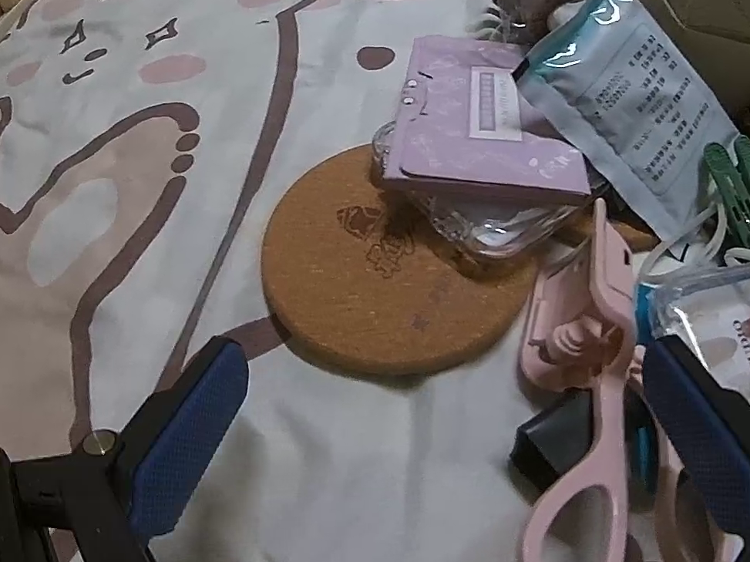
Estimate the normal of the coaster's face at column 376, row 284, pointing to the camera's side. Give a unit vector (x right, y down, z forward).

[-0.13, -0.46, -0.88]

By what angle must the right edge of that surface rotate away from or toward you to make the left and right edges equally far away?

turn it away from me by 8 degrees

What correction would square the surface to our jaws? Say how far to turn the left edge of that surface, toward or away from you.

turn it toward me by 1 degree

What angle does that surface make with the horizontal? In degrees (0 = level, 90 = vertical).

1 degree

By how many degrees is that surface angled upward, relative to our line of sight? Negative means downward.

28

